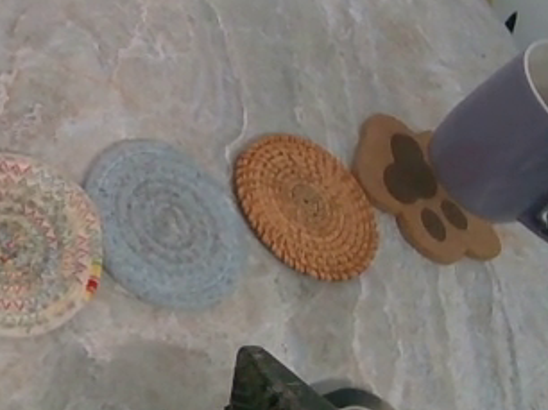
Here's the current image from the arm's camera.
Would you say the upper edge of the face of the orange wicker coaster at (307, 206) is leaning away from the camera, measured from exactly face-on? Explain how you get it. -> Normal (right, down, forward): (0.57, -0.46, -0.68)
Result: yes
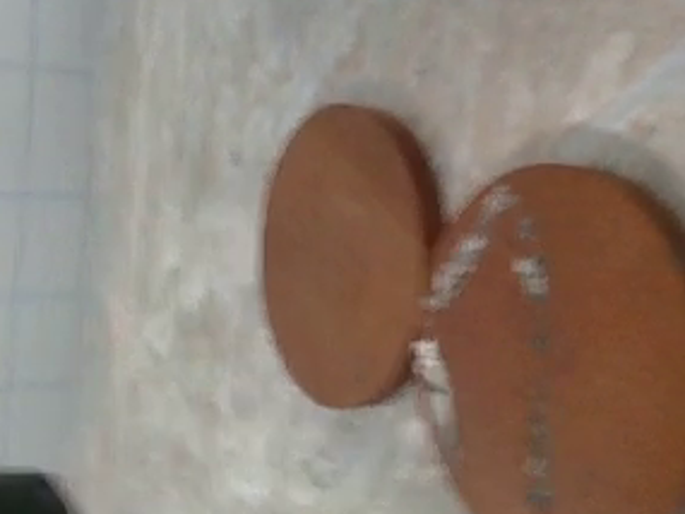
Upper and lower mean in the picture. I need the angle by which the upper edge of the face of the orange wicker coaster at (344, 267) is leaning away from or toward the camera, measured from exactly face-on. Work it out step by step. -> Normal (right, down, forward): (-0.84, 0.00, -0.54)
Result: 1° toward the camera
